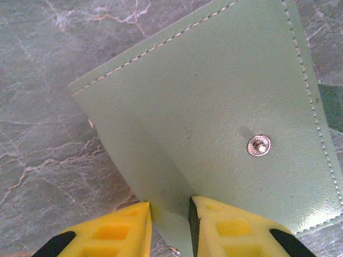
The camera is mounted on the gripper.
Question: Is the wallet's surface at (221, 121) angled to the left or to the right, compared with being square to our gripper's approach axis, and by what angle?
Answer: 3 degrees right

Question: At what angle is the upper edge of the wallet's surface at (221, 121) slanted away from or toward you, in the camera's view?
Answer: 18 degrees toward

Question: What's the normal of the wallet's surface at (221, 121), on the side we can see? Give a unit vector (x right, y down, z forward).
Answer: (0.04, 0.32, -0.95)

